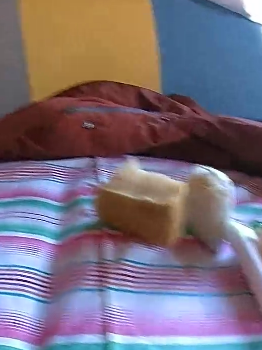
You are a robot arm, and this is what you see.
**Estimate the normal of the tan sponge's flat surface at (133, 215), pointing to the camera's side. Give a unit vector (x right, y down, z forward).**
x=-0.41, y=0.46, z=-0.79

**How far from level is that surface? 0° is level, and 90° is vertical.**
85°.

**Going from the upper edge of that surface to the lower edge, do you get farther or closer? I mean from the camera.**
Farther.

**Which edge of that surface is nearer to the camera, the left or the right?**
The right edge.

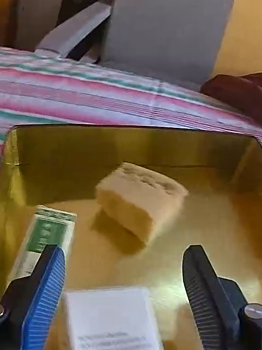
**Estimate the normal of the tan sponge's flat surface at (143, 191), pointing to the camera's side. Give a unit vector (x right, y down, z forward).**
x=0.15, y=-0.81, z=-0.57

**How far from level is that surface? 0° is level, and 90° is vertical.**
9°.

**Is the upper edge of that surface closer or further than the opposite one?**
Further.

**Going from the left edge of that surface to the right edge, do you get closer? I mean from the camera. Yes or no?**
No.

